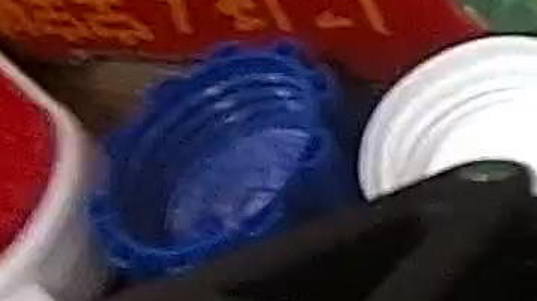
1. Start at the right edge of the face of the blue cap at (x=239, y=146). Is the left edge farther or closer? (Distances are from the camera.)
Farther
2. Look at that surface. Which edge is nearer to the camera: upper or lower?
Lower
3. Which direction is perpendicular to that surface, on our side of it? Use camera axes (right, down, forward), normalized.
(-0.53, -0.49, -0.69)
